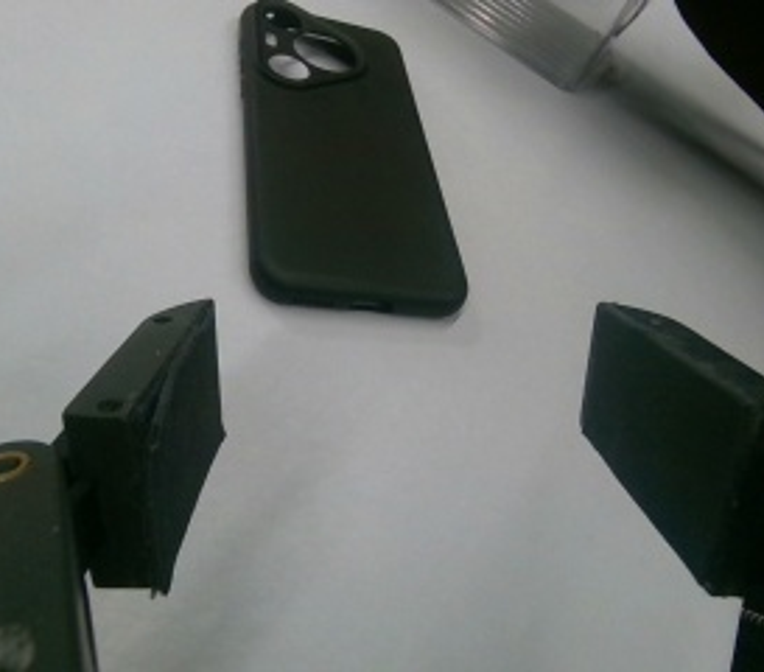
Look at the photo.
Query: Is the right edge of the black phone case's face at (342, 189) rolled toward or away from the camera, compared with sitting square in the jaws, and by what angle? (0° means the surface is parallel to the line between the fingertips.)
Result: 18 degrees away
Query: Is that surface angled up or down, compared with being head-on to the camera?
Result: up
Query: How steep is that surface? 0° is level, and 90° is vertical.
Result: 0 degrees
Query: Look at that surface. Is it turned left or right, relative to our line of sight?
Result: right
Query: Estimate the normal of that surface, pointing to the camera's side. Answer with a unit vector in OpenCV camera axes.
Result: [0.36, -0.53, -0.77]
